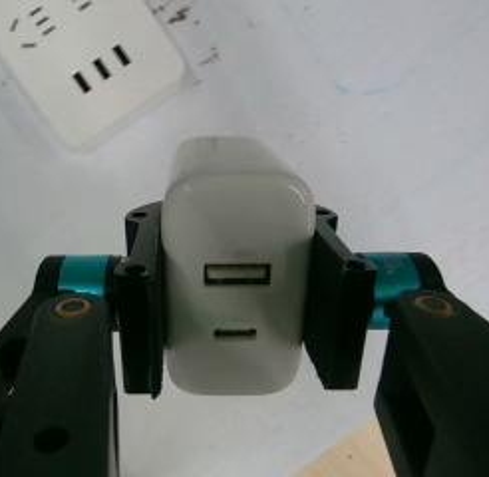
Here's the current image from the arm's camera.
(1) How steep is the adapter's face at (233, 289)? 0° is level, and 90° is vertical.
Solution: 13 degrees
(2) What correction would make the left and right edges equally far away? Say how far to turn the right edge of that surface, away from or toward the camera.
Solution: turn it toward the camera by 7 degrees
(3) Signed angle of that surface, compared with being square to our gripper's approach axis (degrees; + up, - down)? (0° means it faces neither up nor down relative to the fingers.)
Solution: 0
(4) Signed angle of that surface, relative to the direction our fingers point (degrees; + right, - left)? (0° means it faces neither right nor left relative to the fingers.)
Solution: 0
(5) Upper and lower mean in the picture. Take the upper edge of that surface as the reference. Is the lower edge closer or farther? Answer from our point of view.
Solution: farther
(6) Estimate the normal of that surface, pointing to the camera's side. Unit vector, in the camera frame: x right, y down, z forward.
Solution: (0.14, 0.30, -0.94)
